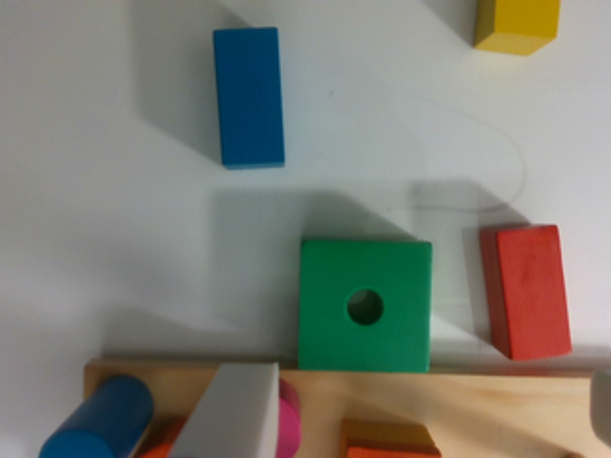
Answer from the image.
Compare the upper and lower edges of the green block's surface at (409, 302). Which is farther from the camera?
lower
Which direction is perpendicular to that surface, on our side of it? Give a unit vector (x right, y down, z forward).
(-0.01, 0.09, -1.00)
